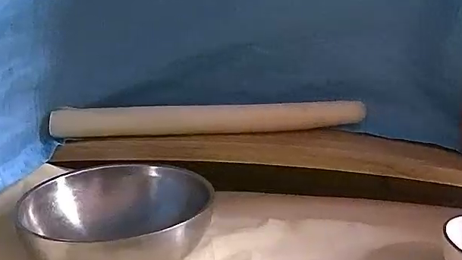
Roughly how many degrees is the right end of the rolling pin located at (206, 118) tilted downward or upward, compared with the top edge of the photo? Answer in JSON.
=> {"direction": "up", "degrees": 2}
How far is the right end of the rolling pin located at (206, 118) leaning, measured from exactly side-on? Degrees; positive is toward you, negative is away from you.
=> -6
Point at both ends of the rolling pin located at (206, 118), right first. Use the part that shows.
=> (365, 119) and (49, 133)
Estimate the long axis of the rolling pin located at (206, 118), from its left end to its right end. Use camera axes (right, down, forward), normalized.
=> x=0.99, y=-0.02, z=0.14
